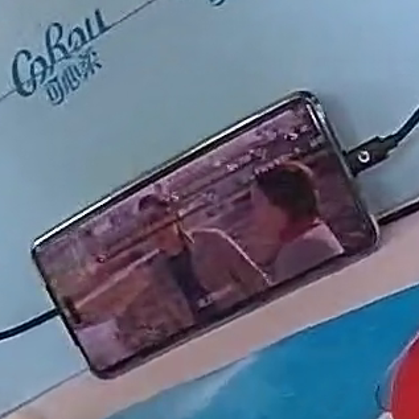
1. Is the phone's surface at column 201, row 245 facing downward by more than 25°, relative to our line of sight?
no
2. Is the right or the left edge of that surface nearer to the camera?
the right edge
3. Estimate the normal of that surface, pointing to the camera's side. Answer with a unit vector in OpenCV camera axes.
x=-0.37, y=0.18, z=-0.91
